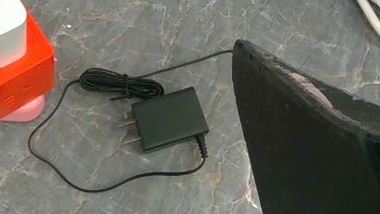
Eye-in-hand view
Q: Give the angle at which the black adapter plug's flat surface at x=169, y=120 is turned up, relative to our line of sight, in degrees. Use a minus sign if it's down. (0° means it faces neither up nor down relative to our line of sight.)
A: 7
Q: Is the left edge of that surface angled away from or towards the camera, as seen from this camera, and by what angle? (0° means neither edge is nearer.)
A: Towards by 5°.
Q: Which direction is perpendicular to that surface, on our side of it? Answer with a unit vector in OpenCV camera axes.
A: [0.13, -0.15, -0.98]
